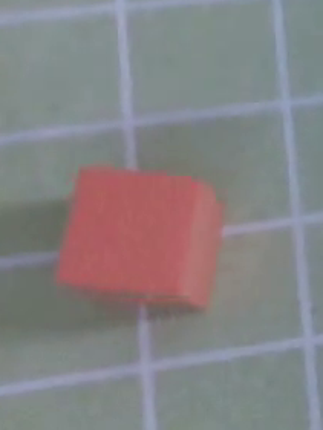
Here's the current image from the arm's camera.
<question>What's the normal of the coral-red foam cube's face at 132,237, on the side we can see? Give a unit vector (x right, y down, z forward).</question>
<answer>(-0.20, -0.13, -0.97)</answer>
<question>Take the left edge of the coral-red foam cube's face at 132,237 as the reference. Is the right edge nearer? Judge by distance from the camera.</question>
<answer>yes</answer>
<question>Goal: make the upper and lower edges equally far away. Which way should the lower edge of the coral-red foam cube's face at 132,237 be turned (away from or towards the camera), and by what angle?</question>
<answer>turn it 7° away from the camera</answer>
